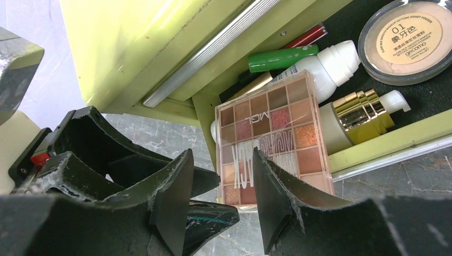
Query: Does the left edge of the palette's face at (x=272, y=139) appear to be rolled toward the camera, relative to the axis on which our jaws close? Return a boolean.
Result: false
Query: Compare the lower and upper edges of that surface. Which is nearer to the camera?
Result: lower
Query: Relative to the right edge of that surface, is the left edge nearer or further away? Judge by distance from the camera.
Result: further away
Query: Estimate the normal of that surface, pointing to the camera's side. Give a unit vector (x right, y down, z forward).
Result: (-0.65, -0.21, -0.73)
